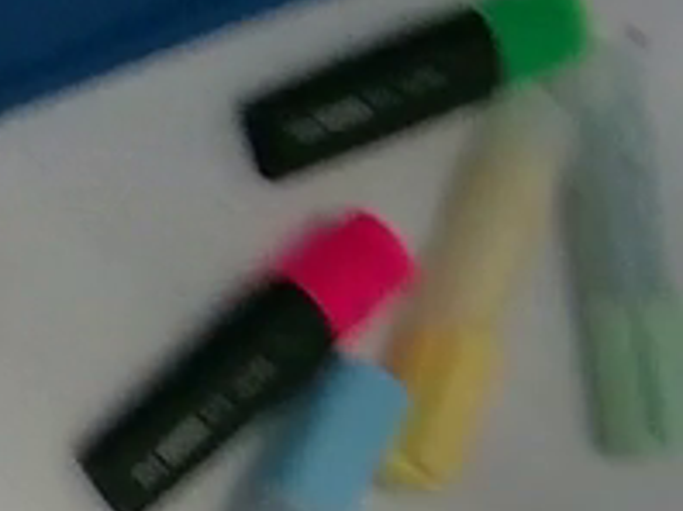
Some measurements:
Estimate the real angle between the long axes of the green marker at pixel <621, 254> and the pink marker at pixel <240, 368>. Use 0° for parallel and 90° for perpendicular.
57 degrees

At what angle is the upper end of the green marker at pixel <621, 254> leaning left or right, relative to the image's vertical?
left by 6 degrees

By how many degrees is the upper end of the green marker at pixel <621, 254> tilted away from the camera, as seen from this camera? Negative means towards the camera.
2

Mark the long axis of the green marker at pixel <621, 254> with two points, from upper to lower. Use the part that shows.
<601, 48> and <642, 457>

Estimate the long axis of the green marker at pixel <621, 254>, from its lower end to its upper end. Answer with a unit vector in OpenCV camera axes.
x=-0.11, y=-0.99, z=0.06

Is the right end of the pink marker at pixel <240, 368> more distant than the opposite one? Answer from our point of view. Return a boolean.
true

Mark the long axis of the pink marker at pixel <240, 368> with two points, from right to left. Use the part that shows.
<391, 229> and <101, 495>

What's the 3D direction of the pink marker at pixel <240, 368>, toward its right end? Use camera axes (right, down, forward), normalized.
x=0.56, y=-0.58, z=0.58

